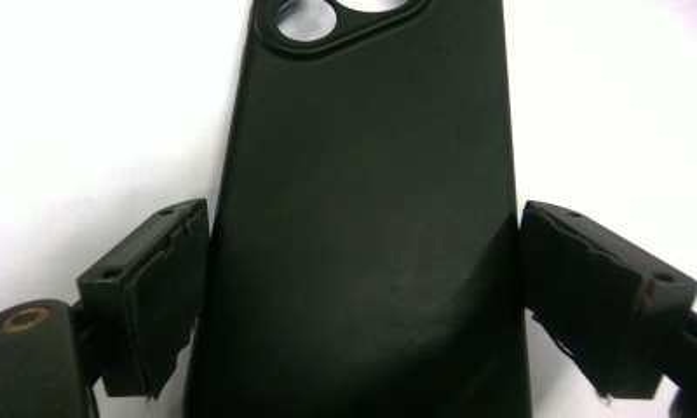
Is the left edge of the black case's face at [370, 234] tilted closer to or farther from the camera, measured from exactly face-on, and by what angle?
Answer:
3° closer
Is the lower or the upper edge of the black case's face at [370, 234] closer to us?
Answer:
lower
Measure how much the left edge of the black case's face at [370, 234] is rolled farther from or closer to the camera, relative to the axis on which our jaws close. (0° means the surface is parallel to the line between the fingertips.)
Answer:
3° farther
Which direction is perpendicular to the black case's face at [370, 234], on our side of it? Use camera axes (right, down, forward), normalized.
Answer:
(-0.01, -0.28, -0.96)
